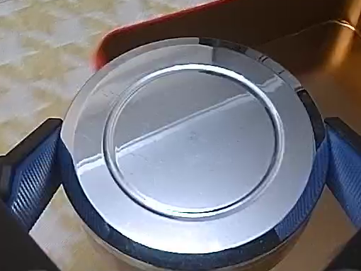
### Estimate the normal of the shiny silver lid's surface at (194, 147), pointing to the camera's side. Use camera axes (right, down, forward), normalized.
[-0.08, -0.47, -0.88]

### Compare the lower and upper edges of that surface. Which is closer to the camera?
lower

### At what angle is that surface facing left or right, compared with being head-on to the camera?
left by 4°

